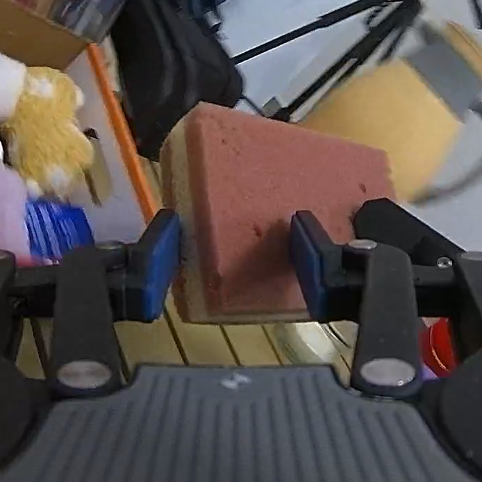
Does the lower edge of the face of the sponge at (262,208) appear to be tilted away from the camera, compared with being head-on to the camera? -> no
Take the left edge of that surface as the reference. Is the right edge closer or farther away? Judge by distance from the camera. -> farther away
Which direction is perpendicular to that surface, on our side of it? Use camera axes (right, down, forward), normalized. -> x=0.53, y=-0.25, z=-0.81
